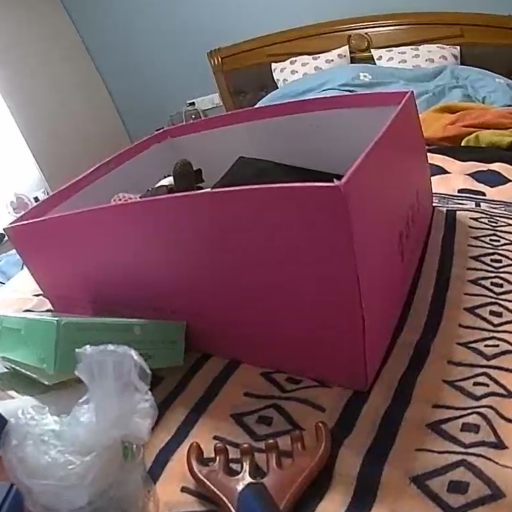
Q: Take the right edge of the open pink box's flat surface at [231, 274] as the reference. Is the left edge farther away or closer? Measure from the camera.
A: Farther away.
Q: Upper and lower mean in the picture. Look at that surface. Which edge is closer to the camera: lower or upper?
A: Upper.
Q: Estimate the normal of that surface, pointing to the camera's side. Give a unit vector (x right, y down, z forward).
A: [-0.47, 0.50, -0.73]
